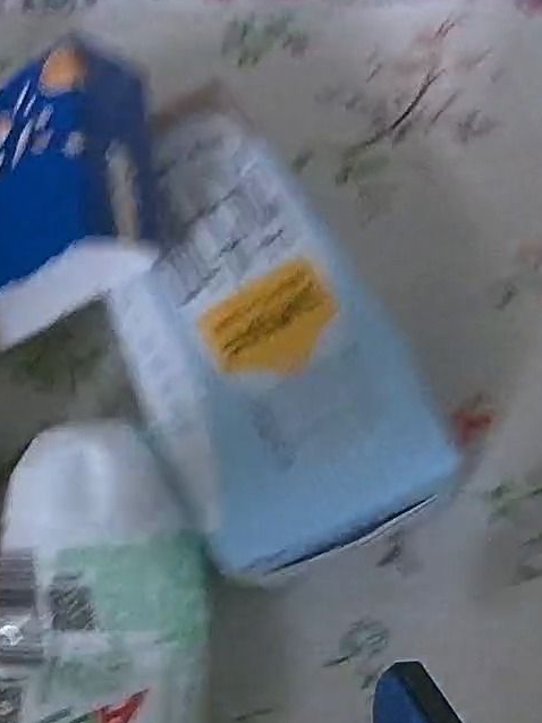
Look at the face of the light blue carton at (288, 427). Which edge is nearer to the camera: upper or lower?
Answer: Lower
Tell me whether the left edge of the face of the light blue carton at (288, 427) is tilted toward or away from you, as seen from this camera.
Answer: Away
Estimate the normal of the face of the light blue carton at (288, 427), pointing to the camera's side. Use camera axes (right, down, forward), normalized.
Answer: (-0.29, -0.40, -0.87)
